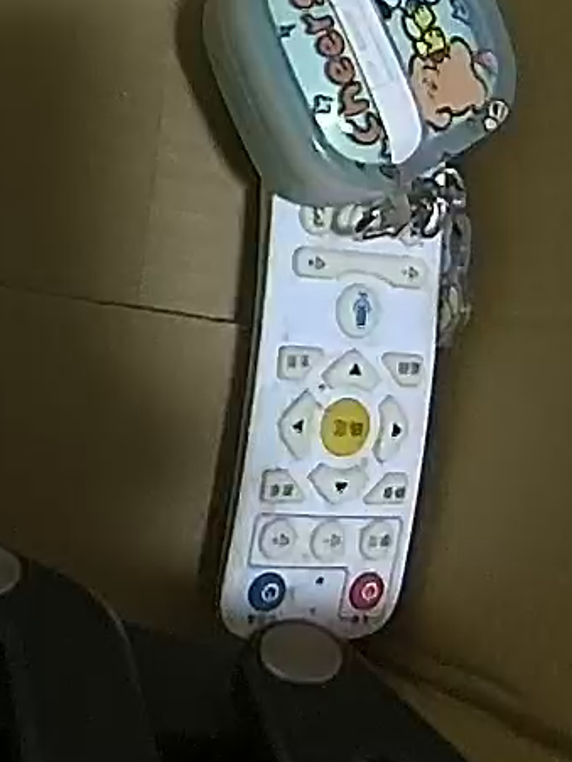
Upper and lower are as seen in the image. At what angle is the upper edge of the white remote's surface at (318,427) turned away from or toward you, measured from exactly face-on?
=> Toward me by 4 degrees.
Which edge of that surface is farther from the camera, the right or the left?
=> The right edge.
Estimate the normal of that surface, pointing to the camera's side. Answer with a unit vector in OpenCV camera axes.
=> [0.38, 0.03, -0.93]
